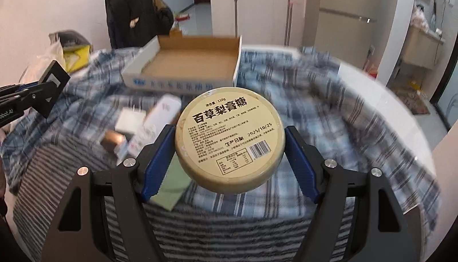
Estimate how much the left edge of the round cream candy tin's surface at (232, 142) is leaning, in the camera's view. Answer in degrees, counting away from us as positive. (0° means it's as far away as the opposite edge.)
0
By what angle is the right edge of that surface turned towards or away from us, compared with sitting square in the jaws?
towards us by 2°
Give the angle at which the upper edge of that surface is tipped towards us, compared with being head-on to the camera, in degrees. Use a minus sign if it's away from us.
-22
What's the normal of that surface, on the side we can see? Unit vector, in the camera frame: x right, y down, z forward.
x=-0.02, y=-0.43, z=-0.90
